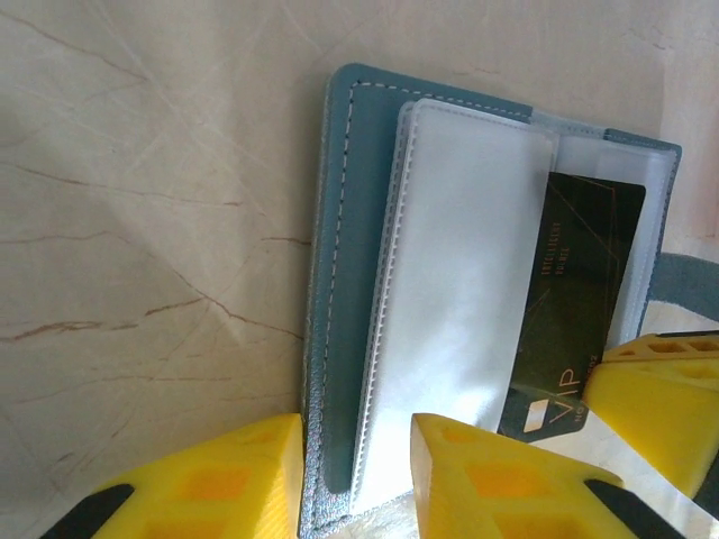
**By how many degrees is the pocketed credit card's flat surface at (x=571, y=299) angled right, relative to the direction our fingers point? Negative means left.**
29

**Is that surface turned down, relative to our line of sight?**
yes

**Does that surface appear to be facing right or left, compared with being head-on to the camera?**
right

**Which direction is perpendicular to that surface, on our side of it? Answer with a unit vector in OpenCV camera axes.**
[0.50, 0.25, -0.83]

